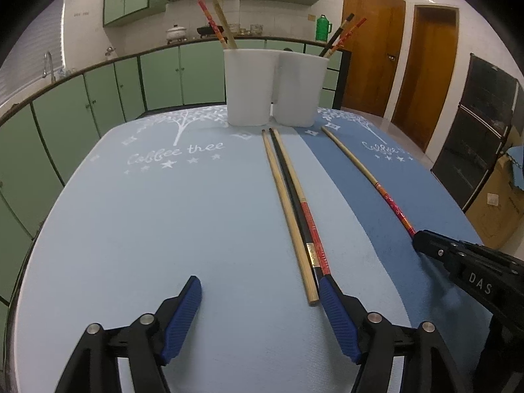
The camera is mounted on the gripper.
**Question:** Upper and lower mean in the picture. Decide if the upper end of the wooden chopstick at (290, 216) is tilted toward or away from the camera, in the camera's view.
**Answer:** Away

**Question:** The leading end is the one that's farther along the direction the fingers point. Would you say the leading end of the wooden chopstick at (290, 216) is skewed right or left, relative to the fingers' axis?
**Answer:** Left

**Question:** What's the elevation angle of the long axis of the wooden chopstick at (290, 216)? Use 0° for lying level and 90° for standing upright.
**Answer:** 0°

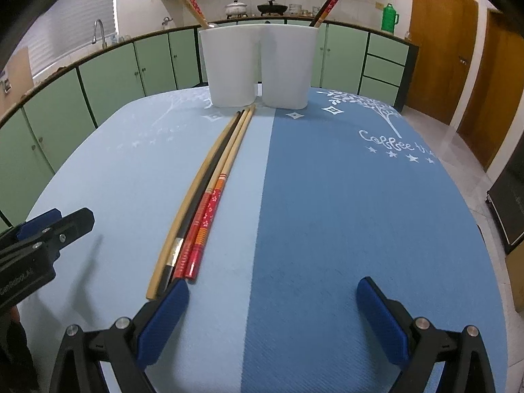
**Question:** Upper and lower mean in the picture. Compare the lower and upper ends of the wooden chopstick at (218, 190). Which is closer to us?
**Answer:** Lower

